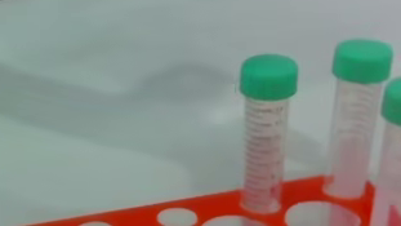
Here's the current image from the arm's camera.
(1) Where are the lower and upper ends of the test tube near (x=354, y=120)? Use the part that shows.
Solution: (x=344, y=198) and (x=365, y=40)
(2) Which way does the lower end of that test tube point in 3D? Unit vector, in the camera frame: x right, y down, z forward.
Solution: (0.00, 0.84, 0.55)
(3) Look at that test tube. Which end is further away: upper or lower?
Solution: The lower end
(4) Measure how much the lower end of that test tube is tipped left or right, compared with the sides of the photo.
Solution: 8 degrees left
